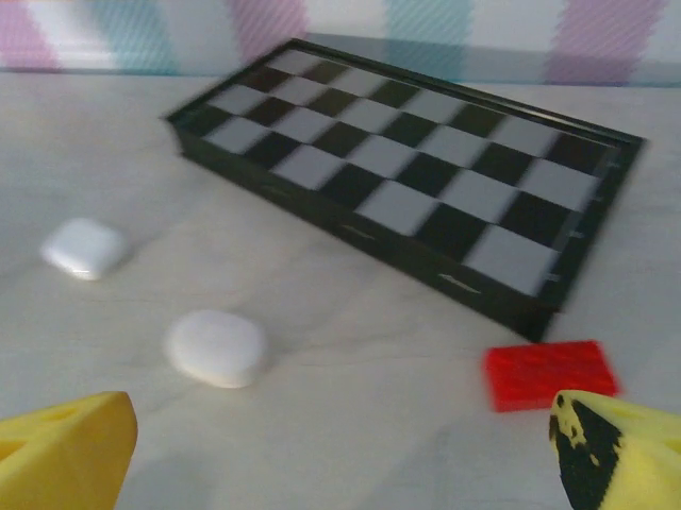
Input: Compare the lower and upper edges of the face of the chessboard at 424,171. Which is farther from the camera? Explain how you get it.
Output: Normal (right, down, forward): x=-0.07, y=-0.62, z=-0.78
Result: upper
